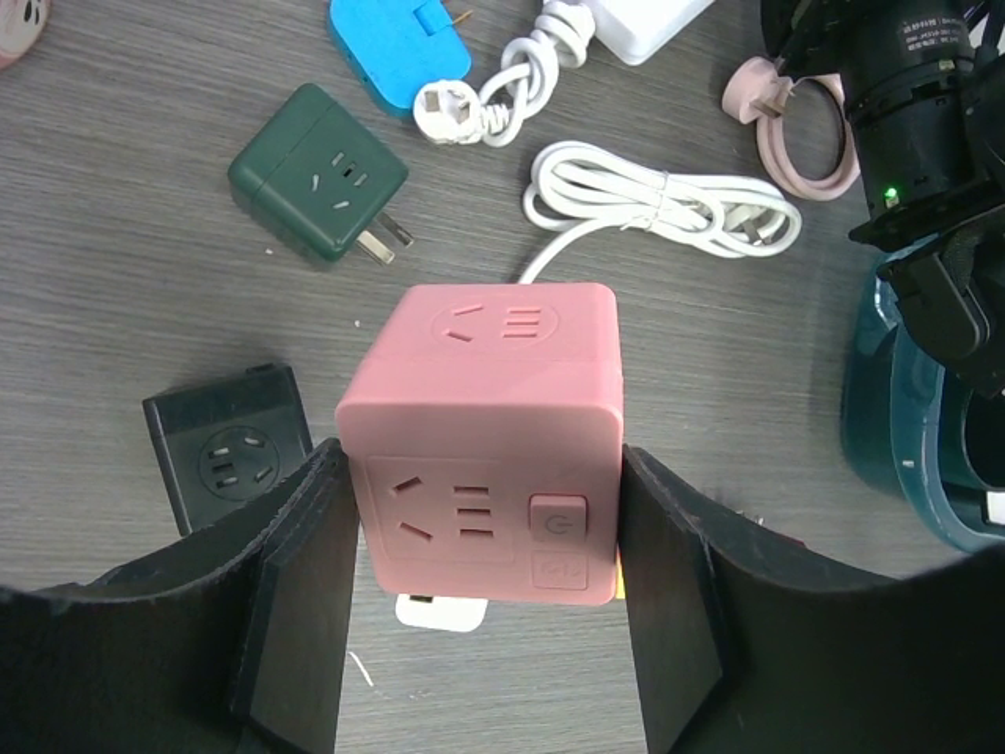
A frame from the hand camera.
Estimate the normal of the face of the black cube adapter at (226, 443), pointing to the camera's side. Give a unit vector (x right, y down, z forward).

(0.36, 0.04, -0.93)

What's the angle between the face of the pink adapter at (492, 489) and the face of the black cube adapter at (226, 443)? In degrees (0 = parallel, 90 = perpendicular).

38°

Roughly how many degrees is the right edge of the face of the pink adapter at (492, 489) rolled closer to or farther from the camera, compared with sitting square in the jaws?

8° closer

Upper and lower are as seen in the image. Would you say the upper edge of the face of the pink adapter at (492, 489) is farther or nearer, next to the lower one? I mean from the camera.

nearer

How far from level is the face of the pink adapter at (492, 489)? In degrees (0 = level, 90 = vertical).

38°

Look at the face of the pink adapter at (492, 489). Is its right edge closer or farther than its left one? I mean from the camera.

closer

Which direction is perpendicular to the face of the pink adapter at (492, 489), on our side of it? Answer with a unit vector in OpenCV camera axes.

(-0.14, 0.46, -0.88)

